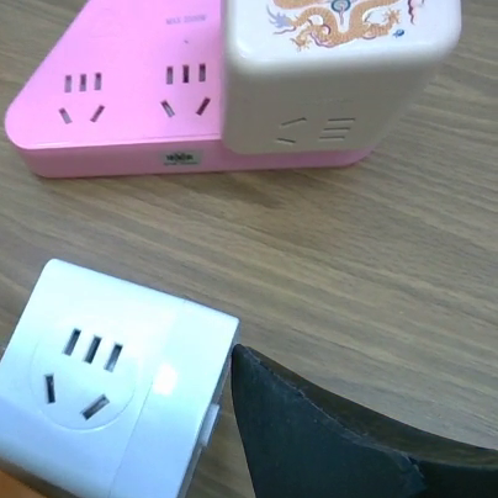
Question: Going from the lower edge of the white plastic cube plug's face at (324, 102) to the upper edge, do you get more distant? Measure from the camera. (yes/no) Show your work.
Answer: Normal (right, down, forward): x=0.01, y=0.97, z=-0.24
Result: no

